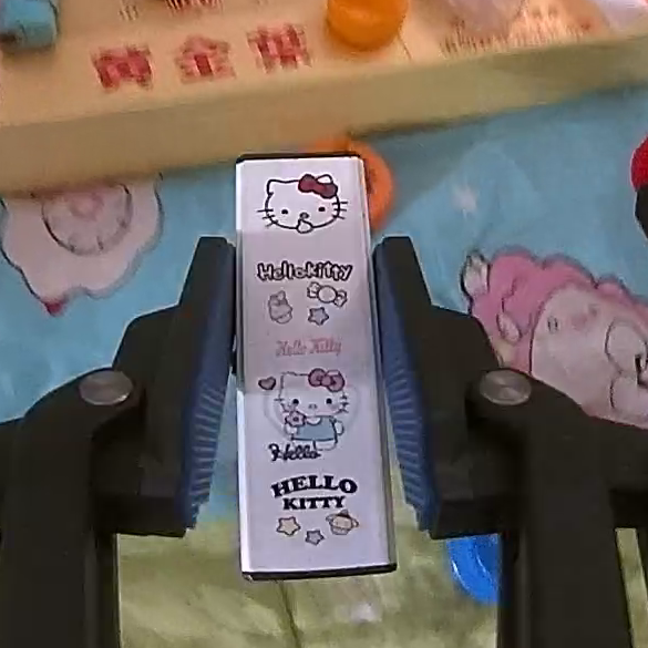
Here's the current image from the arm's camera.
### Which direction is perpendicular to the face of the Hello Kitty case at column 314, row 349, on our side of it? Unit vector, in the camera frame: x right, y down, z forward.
[0.07, -0.22, -0.97]

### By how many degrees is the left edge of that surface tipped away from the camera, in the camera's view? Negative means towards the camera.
-3

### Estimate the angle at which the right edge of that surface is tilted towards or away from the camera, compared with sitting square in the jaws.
away by 2°

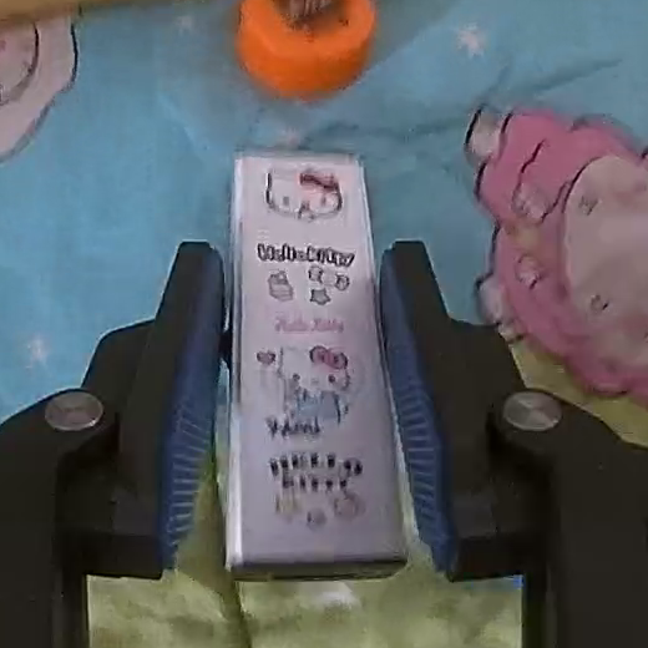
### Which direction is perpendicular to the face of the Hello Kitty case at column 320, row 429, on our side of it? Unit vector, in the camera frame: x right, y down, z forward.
[0.07, -0.35, -0.94]

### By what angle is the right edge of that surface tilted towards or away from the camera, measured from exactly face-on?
away by 4°

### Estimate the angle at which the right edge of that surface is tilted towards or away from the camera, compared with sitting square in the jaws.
away by 2°

